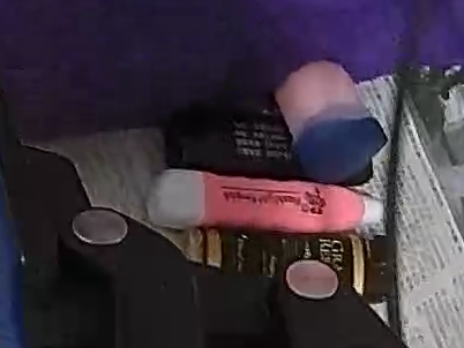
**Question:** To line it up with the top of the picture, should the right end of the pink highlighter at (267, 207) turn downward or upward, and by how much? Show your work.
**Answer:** Ends: right (385, 215); left (149, 194)
Result: turn it upward by 5 degrees

